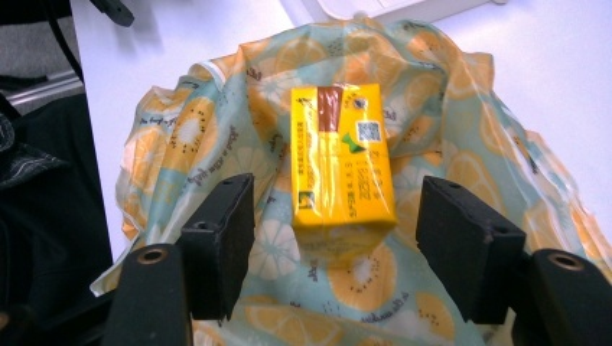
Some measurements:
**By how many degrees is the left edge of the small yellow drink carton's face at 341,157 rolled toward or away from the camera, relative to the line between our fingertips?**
Away by 2°.

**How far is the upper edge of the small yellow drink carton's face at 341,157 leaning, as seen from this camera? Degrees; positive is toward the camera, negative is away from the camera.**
-25

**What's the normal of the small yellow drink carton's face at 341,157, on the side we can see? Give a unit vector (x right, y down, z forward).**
x=-0.03, y=-0.38, z=-0.93

